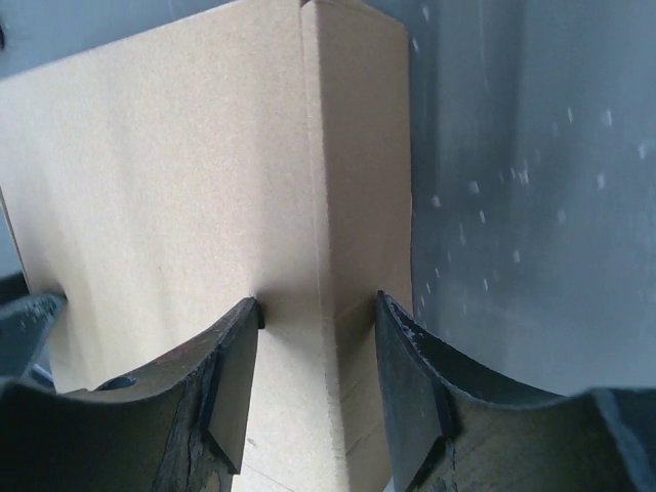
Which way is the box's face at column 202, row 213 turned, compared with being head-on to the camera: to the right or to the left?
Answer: To the left.
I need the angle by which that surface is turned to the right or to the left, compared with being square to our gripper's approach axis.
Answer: To the left by 38 degrees.
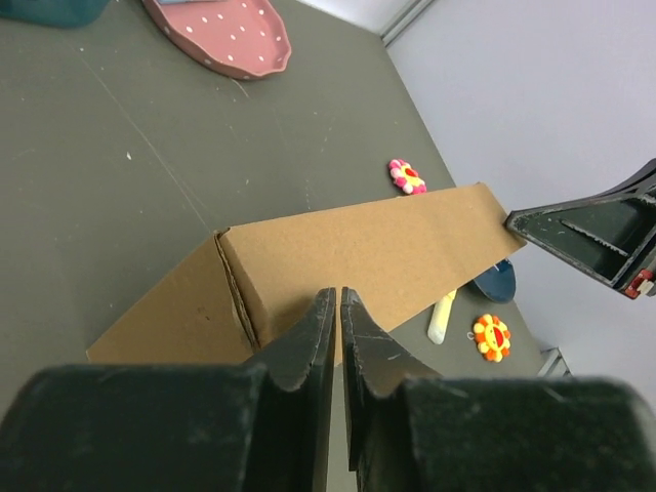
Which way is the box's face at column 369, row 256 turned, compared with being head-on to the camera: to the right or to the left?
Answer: To the right.
